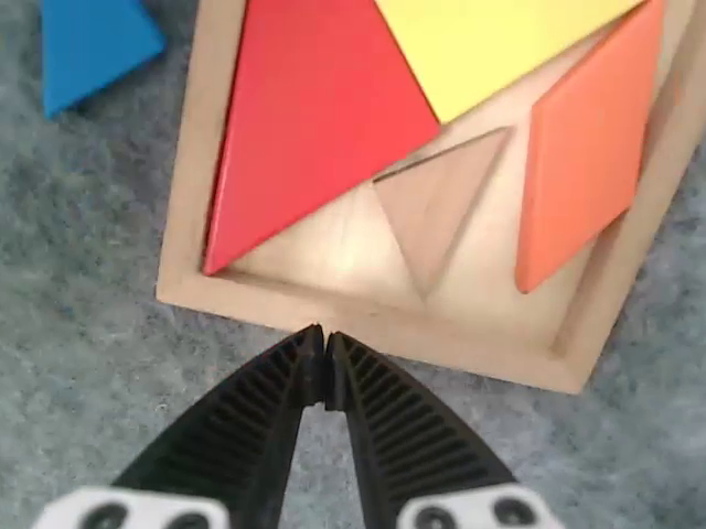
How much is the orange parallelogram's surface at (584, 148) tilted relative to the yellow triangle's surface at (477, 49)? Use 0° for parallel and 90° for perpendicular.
2°.

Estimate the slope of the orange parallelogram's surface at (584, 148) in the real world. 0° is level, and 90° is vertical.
3°.

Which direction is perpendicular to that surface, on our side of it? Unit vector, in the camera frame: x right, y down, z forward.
x=0.05, y=0.29, z=-0.96

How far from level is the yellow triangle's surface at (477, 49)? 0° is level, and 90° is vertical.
2°.

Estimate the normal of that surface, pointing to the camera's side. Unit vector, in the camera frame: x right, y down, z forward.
x=0.02, y=0.30, z=-0.95

